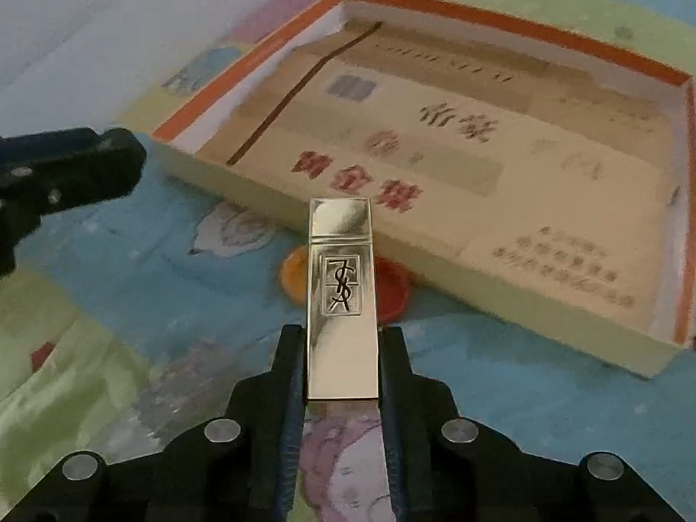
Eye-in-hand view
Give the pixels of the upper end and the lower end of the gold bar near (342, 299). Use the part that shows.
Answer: (342, 198) and (343, 401)
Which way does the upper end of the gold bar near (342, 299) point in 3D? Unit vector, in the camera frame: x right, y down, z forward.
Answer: (-0.01, -0.91, 0.42)
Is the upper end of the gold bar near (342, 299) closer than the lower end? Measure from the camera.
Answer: no
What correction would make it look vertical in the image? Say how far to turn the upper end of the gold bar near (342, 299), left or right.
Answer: 0 degrees
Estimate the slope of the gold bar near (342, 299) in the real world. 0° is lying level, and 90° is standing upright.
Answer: 10 degrees
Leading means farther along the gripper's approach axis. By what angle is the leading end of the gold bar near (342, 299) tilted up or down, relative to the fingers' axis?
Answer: up by 45 degrees
